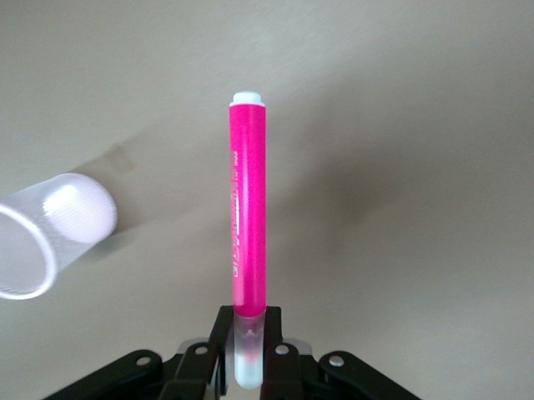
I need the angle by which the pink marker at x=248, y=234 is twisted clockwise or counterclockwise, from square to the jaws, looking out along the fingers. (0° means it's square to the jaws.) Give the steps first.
Ends: lower x=249, y=388; upper x=247, y=92
Axis, upper to lower (right, down, forward): x=0.00, y=0.99, z=0.10
Fingers: x=0.01, y=-0.08, z=1.00
Result: CW by 1 degree
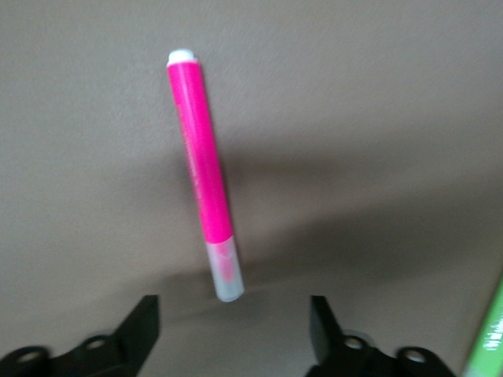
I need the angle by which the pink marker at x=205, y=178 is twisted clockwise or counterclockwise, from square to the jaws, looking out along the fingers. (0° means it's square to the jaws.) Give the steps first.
Ends: lower x=232, y=300; upper x=178, y=50
Axis, upper to lower (right, down, forward): x=0.17, y=0.96, z=0.23
Fingers: x=0.01, y=-0.08, z=1.00
Result: CCW by 9 degrees
